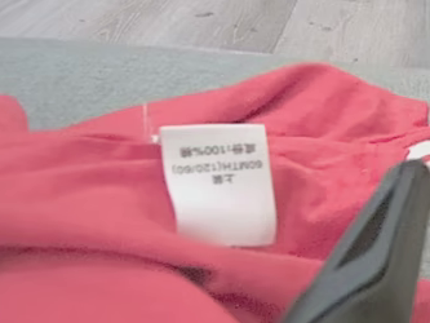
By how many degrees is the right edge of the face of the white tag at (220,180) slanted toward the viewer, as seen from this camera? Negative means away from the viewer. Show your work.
Normal (right, down, forward): (0.09, -0.28, -0.96)
Result: -6
